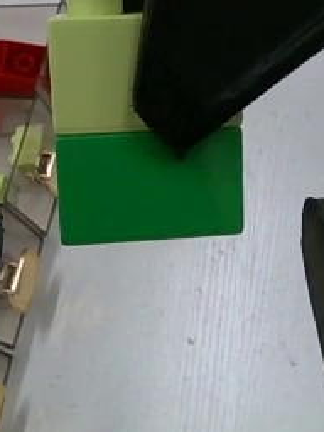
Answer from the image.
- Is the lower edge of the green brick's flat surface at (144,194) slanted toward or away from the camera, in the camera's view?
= Away from the camera
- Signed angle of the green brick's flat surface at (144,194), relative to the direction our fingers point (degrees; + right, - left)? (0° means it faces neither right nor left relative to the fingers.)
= 3
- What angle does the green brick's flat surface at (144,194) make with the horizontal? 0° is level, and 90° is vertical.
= 41°
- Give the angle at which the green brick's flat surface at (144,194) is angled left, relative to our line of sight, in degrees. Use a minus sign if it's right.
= 0
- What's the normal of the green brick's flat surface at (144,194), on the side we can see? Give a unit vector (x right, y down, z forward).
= x=0.03, y=0.28, z=-0.96
